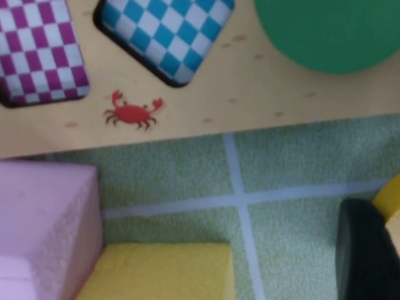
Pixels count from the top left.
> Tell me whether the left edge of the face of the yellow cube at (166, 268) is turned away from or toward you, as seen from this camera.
away
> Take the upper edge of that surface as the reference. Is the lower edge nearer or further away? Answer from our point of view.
nearer
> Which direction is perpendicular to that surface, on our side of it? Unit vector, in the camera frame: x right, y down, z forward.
(-0.08, -0.92, -0.38)
